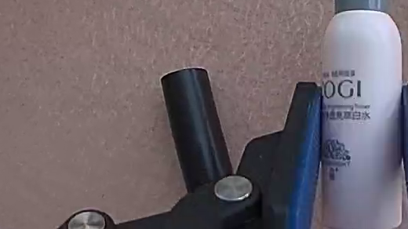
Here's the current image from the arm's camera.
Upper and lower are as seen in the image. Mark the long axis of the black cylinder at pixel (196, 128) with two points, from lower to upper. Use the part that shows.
(211, 187) and (183, 68)
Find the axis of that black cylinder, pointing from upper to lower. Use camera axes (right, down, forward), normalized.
[0.21, 0.97, -0.13]
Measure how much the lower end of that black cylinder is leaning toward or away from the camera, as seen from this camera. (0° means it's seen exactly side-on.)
6 degrees toward the camera
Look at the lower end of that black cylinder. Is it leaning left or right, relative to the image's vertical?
right
